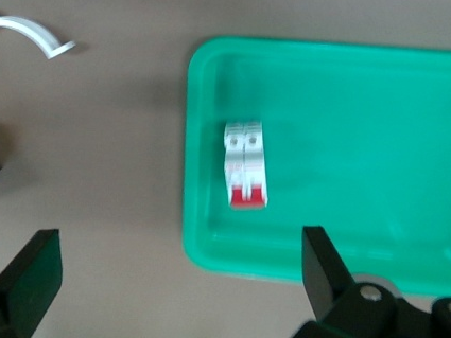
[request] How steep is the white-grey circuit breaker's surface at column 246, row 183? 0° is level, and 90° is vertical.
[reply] 11°.
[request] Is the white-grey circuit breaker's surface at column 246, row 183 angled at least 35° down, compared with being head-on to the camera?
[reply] No.
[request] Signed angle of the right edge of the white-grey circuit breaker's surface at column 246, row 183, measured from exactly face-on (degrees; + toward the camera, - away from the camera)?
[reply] 0
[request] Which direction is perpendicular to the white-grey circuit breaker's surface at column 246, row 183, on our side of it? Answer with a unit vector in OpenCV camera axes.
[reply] (-0.04, 0.32, -0.95)
